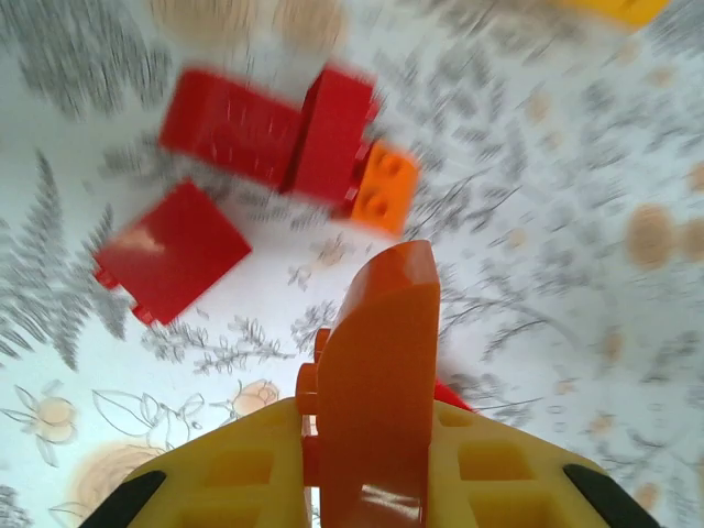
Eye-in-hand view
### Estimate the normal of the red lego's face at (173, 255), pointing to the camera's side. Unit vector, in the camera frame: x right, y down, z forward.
x=0.31, y=0.05, z=-0.95

